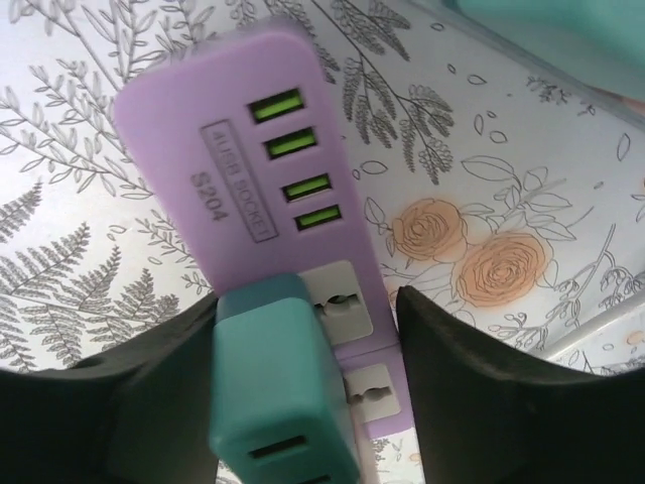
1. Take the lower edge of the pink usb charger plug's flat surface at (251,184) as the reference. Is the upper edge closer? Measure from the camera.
Yes.
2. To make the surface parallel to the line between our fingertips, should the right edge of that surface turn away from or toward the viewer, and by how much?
Turn it toward the viewer by 5°.
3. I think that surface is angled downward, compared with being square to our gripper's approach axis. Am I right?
No.
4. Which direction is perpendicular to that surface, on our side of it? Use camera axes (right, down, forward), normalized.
[0.09, 0.51, -0.85]
